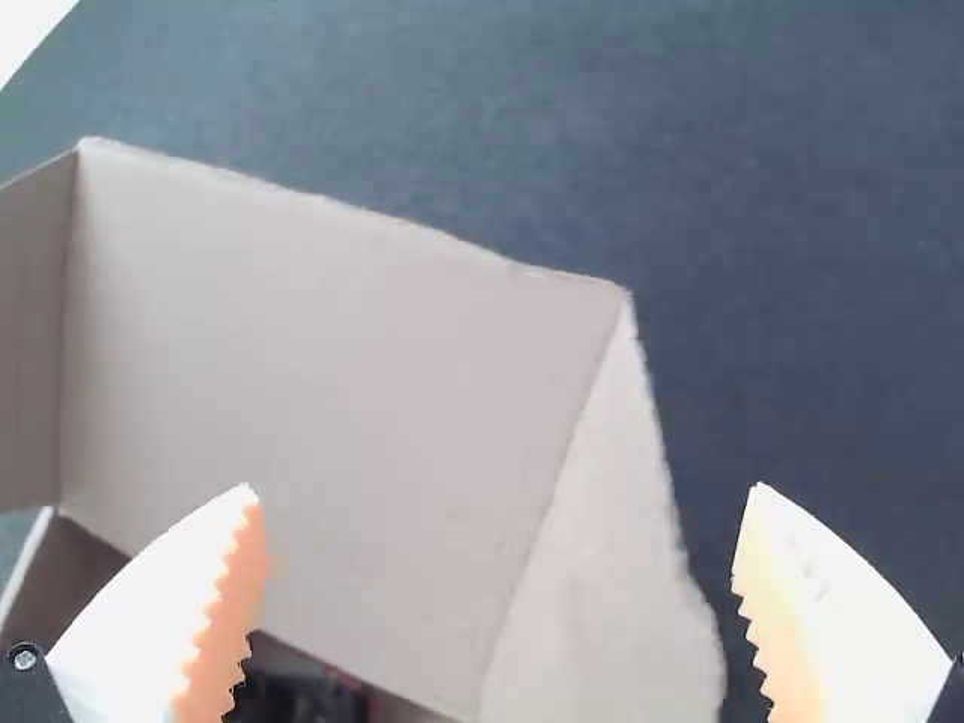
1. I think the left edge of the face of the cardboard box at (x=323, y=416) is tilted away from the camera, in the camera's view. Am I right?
yes
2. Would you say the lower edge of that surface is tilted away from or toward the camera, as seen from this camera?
away from the camera
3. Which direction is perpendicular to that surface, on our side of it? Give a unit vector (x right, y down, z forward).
(-0.25, 0.18, -0.95)
